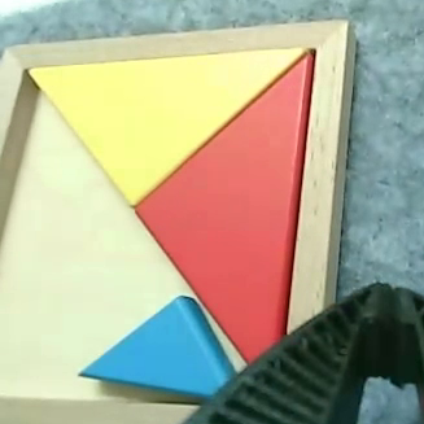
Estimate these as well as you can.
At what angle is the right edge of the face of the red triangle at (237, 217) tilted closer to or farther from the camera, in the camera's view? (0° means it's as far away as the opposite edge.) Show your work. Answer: Normal (right, down, forward): [-0.49, -0.27, -0.83]
Result: 29 degrees closer to the camera.
